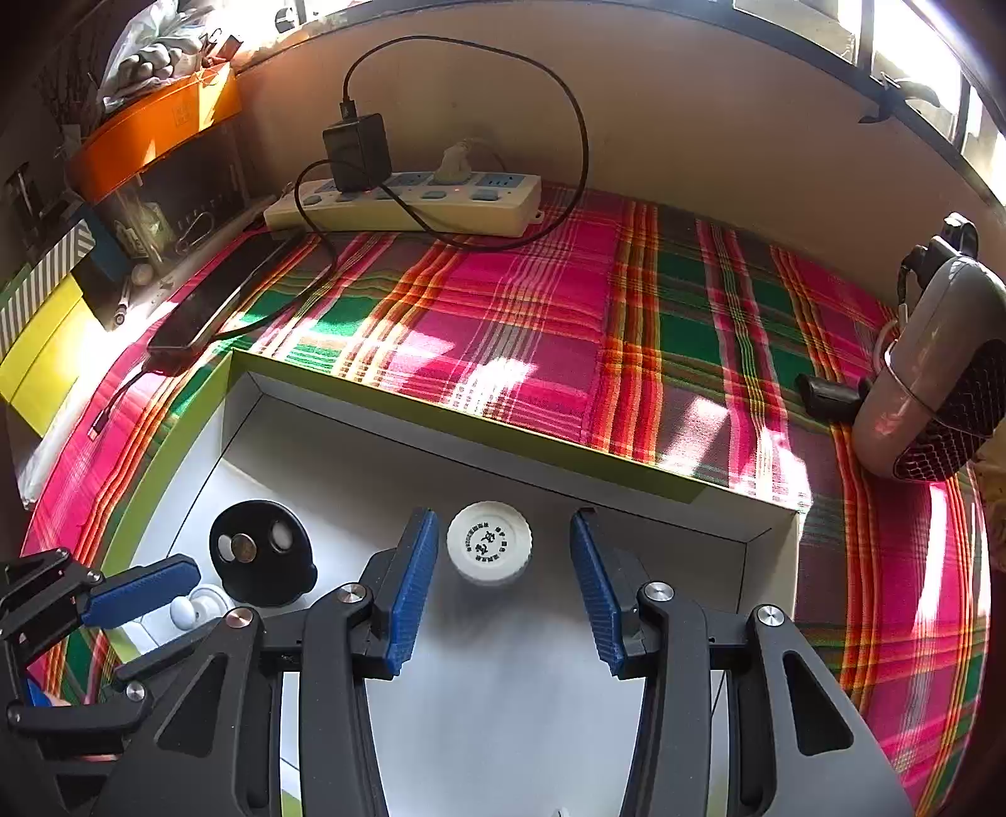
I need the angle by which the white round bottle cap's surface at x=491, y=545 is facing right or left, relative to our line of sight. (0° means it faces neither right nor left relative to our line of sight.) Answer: 4 degrees left
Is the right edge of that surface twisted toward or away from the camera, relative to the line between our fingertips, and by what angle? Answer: 3 degrees toward the camera
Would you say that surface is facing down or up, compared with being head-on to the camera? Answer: Up
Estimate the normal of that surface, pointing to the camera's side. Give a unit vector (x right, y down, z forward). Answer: x=-0.04, y=-0.54, z=-0.84
